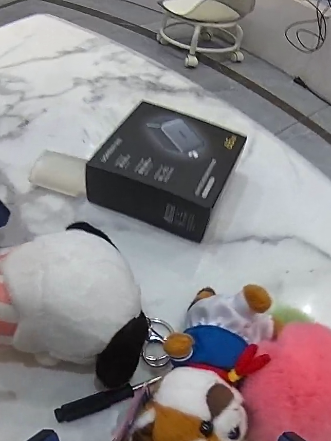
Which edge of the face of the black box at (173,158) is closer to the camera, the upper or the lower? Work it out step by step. Normal (right, down, forward): [0.12, -0.62, -0.78]
Result: Lower.
